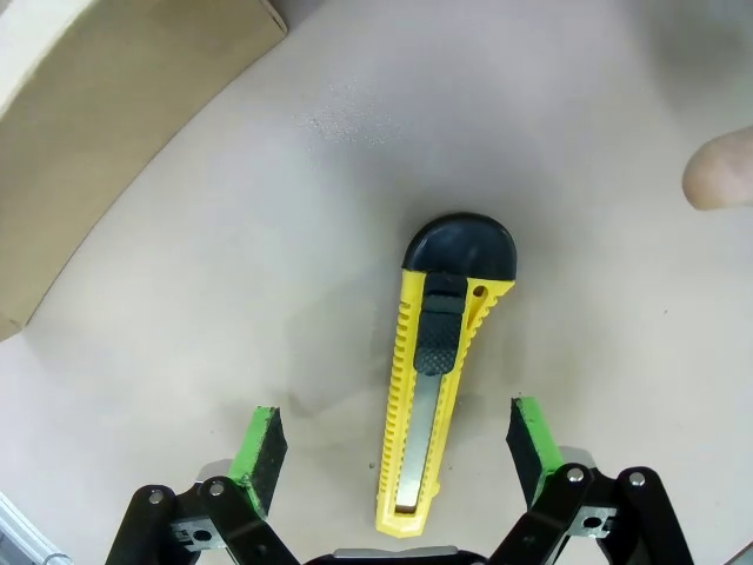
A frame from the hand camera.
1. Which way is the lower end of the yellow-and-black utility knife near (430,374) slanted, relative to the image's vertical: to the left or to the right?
Left
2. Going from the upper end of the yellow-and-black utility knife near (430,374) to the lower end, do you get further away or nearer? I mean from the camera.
Further away
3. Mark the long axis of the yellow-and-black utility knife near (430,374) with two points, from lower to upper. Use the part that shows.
(391,534) and (463,211)
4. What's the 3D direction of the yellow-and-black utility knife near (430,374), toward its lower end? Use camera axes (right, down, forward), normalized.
x=-0.13, y=0.93, z=0.34
